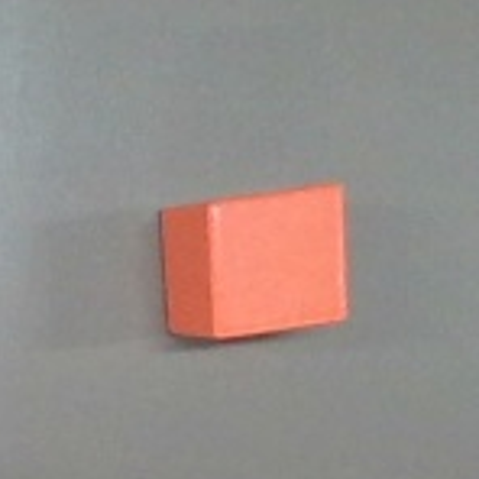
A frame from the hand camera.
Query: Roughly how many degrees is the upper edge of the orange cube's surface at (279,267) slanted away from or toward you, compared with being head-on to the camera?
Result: away from me by 1°
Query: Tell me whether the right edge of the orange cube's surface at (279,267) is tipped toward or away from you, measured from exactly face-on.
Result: away from me
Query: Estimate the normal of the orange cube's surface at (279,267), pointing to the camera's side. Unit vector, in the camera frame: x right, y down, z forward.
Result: (0.36, -0.05, -0.93)
